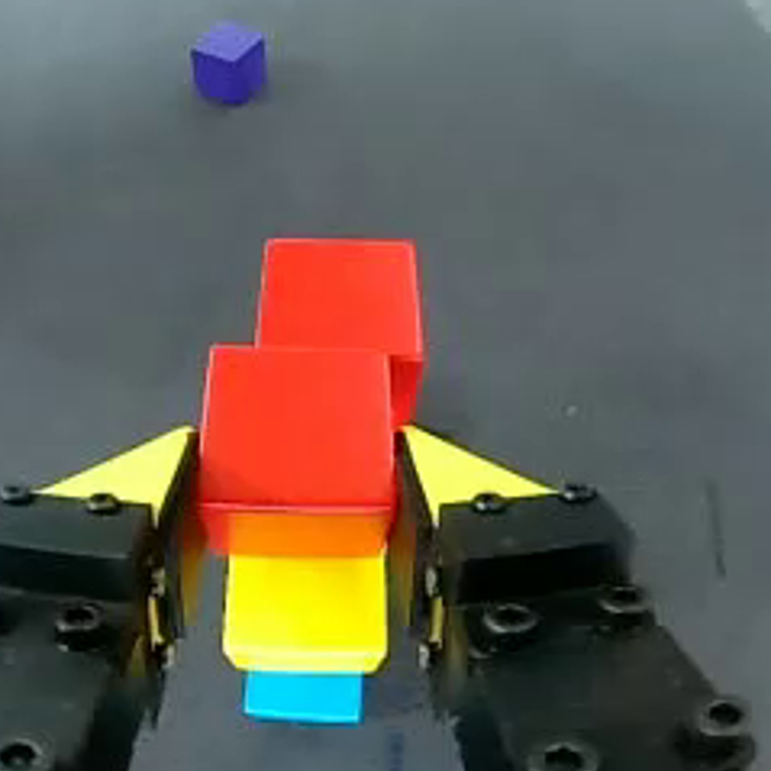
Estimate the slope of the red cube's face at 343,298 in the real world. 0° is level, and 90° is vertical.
6 degrees
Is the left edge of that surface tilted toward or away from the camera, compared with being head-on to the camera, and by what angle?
2 degrees toward
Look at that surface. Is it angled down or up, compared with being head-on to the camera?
up
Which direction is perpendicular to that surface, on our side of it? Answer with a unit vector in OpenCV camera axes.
[0.08, -0.41, -0.91]
